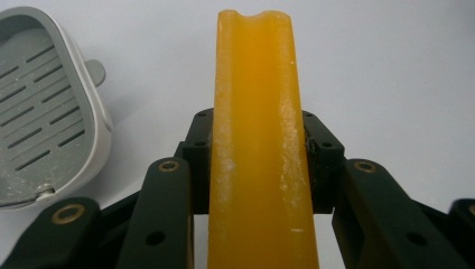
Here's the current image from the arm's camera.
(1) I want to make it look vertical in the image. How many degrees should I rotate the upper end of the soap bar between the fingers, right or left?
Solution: turn it 3° right
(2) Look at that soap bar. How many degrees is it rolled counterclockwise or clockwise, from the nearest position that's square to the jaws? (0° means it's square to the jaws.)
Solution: 1° counterclockwise
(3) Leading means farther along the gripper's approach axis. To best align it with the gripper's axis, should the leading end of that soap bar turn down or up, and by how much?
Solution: turn it 50° down
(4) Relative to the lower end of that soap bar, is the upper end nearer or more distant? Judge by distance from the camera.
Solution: more distant
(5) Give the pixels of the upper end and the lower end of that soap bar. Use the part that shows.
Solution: (x=252, y=8) and (x=264, y=268)
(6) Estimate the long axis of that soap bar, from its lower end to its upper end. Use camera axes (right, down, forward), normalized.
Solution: x=-0.01, y=-0.92, z=0.39
